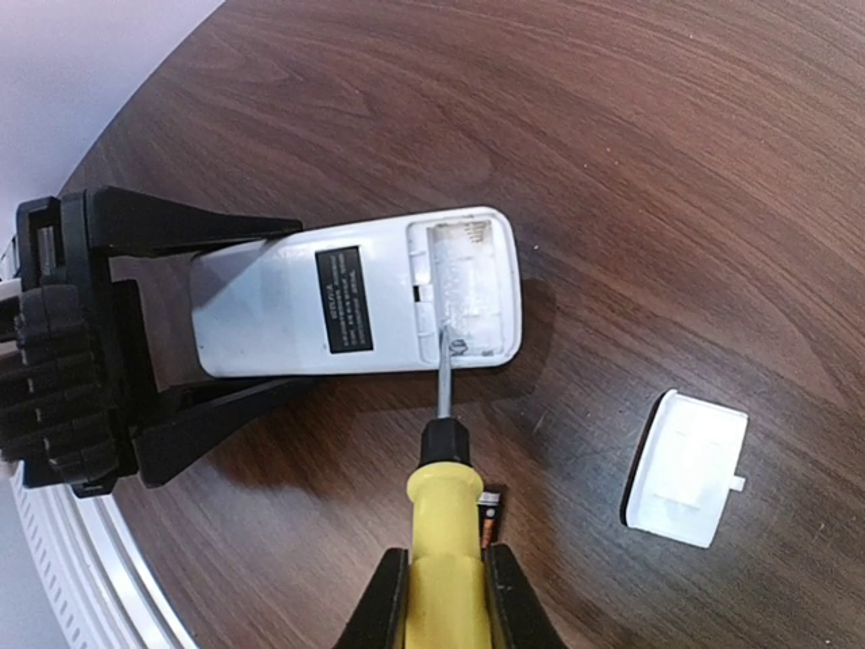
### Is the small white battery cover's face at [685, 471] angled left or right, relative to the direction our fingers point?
left

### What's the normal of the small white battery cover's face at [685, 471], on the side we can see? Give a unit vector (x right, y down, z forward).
x=-0.28, y=-0.29, z=-0.92

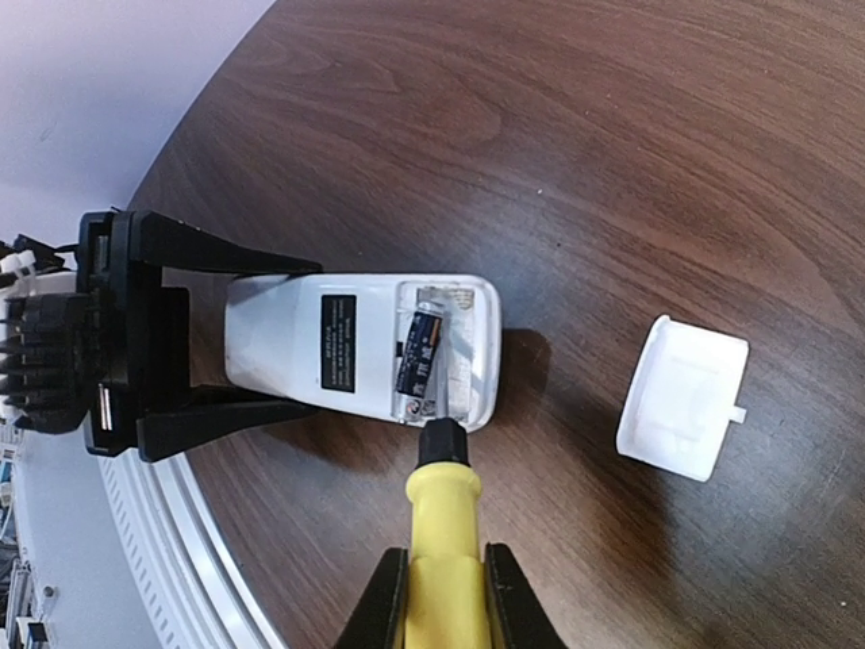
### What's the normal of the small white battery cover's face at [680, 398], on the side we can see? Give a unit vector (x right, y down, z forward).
x=-0.48, y=-0.24, z=-0.84

